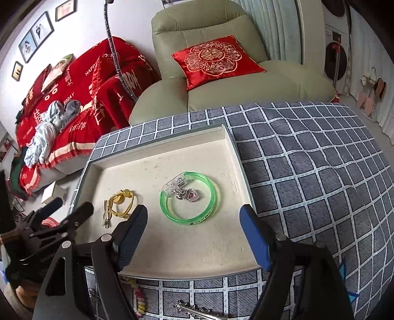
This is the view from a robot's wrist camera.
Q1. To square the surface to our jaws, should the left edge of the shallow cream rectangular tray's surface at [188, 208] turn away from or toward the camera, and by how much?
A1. Turn it toward the camera by 14°

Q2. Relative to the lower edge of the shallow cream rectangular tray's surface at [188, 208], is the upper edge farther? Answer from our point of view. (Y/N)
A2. Y

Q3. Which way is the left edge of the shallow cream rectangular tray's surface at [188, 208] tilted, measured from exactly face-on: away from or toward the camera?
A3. Away from the camera

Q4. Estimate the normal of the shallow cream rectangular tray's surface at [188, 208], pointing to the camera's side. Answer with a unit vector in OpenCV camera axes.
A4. x=-0.22, y=-0.62, z=-0.76

